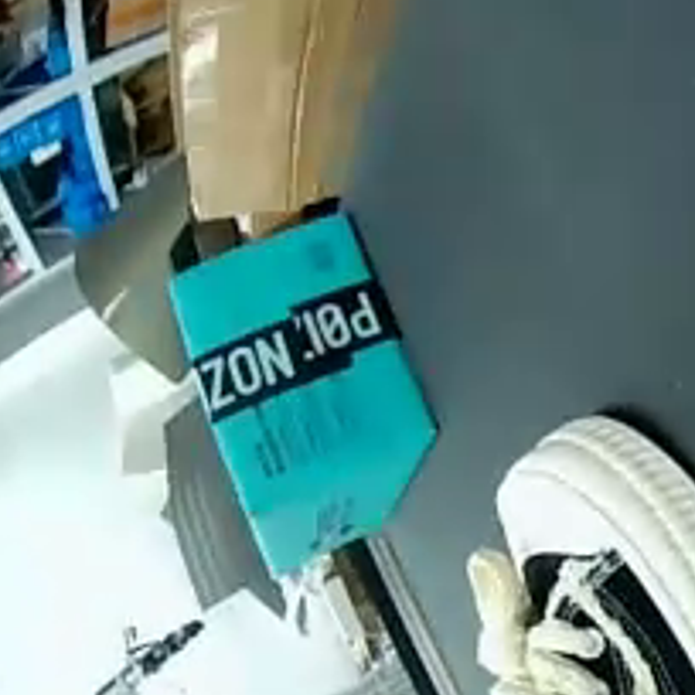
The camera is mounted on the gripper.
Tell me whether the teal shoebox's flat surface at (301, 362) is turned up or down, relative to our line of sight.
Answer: Up.
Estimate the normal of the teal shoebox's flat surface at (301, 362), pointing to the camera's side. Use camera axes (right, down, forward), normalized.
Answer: x=0.07, y=-0.43, z=-0.90
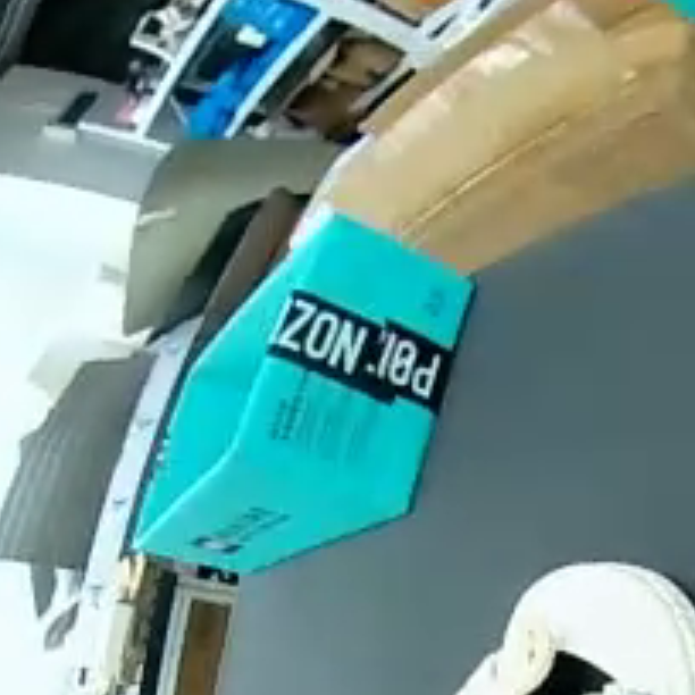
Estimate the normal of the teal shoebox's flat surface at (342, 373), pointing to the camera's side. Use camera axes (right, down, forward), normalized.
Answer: x=0.48, y=-0.35, z=-0.81
